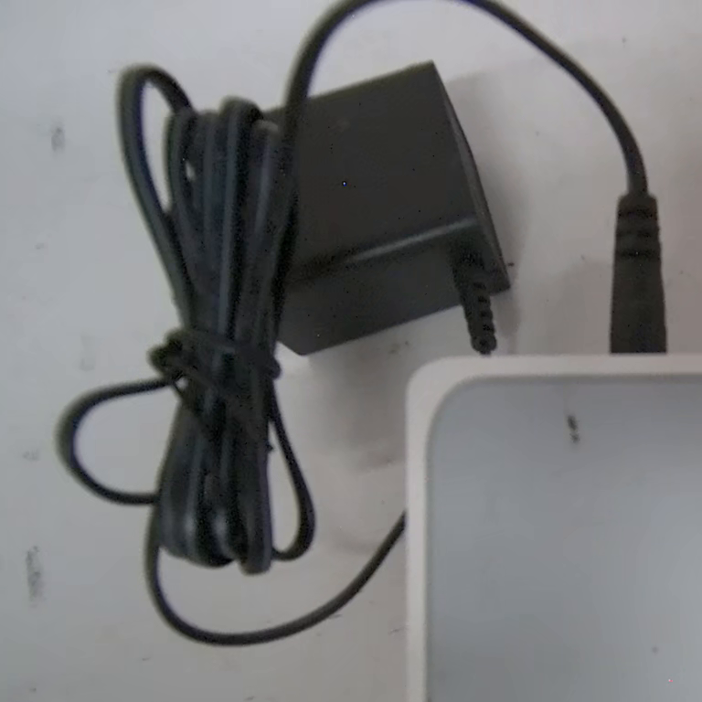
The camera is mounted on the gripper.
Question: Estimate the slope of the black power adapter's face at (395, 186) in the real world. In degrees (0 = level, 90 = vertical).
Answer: 10°

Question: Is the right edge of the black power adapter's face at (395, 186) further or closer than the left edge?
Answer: closer

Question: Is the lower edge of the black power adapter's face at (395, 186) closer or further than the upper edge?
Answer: closer

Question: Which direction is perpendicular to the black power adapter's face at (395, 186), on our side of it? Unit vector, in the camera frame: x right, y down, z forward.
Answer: x=-0.40, y=-0.20, z=-0.90

